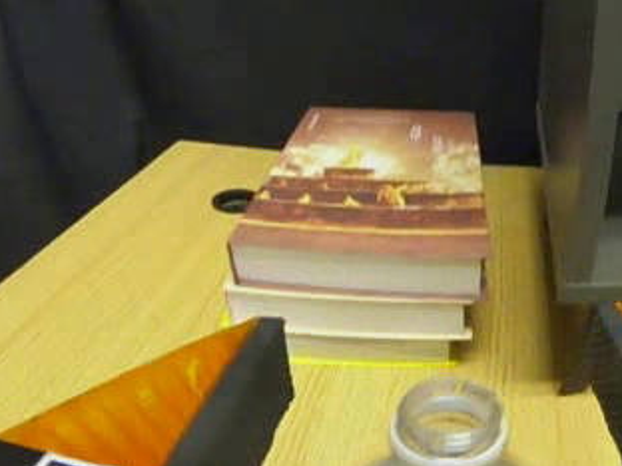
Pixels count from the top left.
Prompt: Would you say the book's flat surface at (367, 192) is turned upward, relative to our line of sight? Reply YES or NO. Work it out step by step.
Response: Normal (right, down, forward): [-0.07, -0.81, -0.58]
Result: YES

